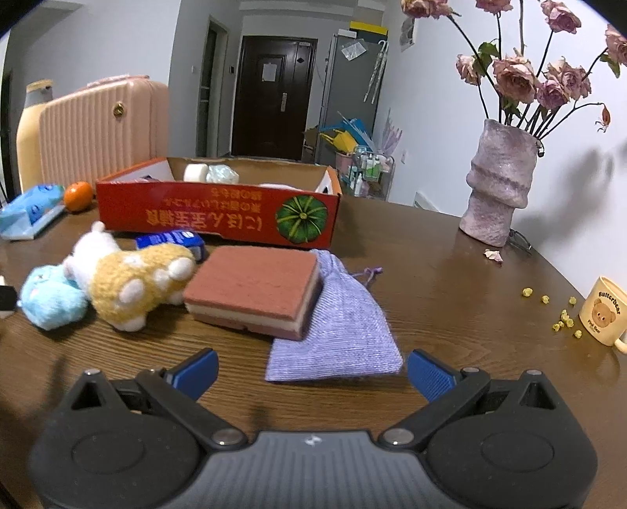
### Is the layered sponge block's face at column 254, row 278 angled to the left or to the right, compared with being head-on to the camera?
left

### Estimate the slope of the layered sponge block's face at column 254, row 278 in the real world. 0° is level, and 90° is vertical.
17 deg

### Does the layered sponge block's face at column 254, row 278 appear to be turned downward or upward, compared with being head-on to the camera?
up

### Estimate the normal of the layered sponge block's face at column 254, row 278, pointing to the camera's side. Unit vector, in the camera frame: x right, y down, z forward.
x=-0.11, y=-0.77, z=-0.63

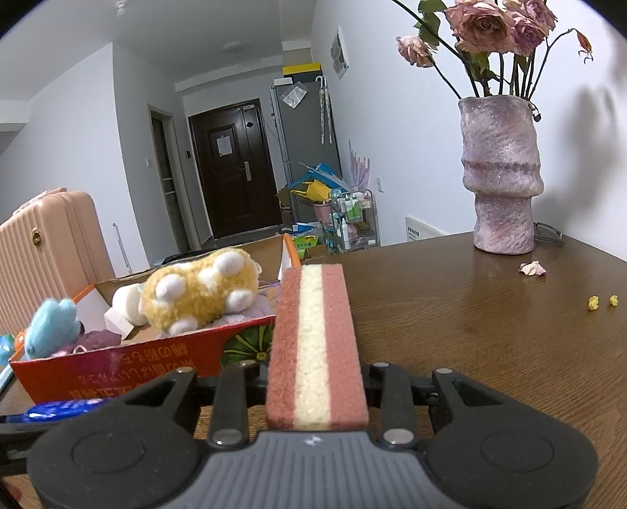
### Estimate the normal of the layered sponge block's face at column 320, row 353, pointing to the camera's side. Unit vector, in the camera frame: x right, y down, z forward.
x=-0.03, y=-0.89, z=-0.45

